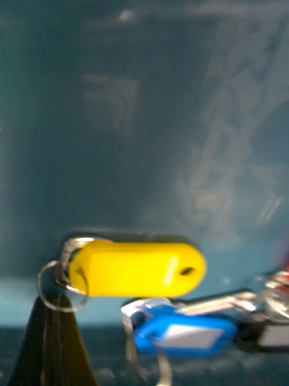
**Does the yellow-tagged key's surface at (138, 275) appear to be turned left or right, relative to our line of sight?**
Right.

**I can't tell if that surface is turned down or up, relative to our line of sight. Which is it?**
Down.

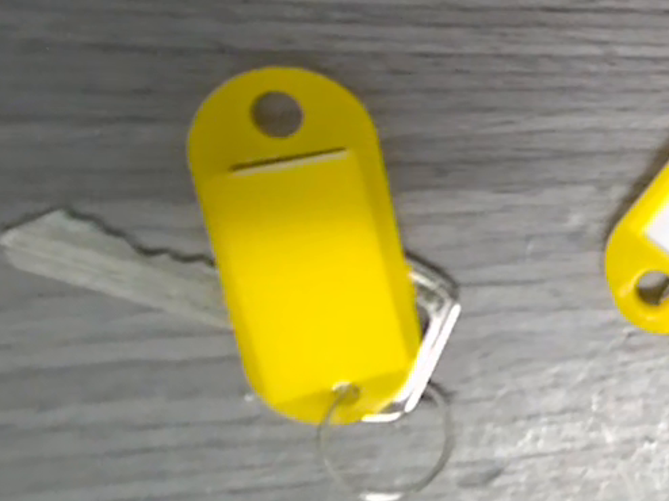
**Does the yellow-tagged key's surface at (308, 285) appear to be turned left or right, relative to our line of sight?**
Left.

